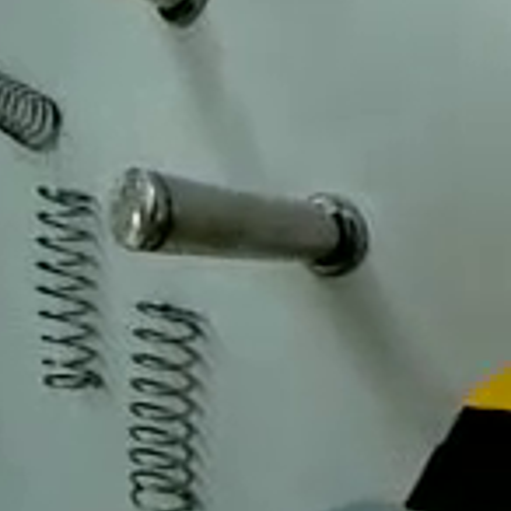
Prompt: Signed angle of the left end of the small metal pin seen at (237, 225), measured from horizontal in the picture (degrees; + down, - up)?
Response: -9

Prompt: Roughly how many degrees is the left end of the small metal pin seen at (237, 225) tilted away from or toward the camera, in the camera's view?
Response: Toward by 54 degrees

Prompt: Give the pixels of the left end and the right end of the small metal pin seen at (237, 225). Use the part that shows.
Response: (110, 202) and (366, 241)

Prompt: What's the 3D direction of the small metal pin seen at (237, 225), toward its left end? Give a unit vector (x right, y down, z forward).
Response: x=-0.59, y=-0.02, z=-0.80

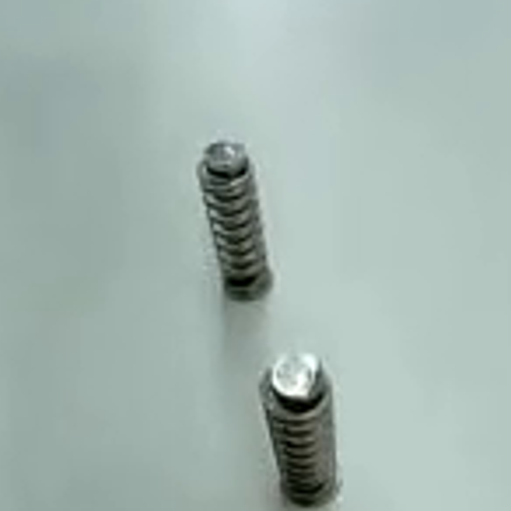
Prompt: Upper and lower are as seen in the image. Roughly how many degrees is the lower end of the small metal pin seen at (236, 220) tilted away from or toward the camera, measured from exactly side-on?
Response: Away by 43 degrees

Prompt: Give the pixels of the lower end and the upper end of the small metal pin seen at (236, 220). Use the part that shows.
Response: (251, 299) and (221, 141)

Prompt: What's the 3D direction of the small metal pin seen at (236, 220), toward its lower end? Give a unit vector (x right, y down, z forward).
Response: x=0.13, y=0.69, z=0.71

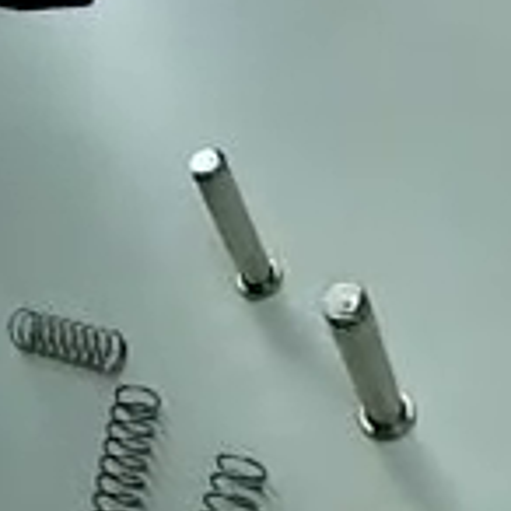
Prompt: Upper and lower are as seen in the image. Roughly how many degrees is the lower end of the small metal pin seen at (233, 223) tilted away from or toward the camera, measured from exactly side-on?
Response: Away by 43 degrees

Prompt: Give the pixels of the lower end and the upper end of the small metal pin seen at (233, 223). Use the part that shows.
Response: (267, 295) and (201, 150)

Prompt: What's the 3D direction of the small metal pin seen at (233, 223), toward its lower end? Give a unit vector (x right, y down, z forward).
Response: x=0.30, y=0.64, z=0.71

